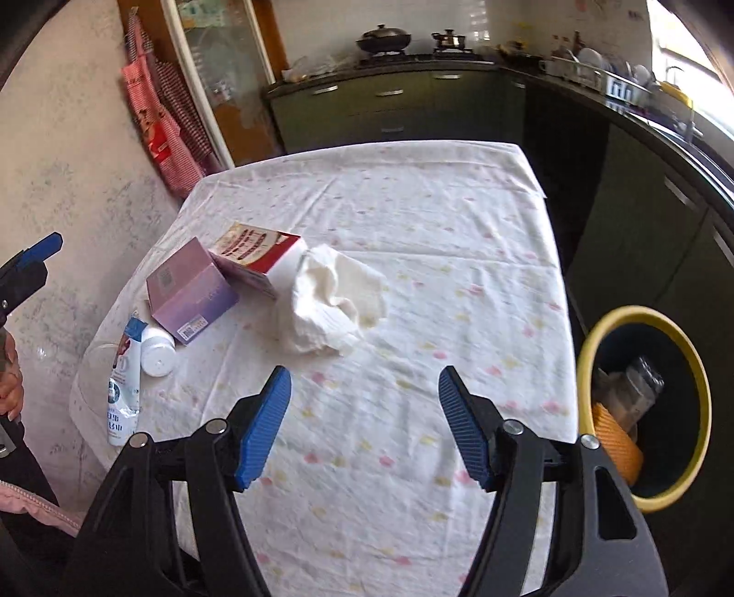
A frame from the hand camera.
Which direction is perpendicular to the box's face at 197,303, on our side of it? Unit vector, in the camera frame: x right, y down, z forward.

(0.68, 0.48, -0.55)

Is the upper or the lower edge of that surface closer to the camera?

upper

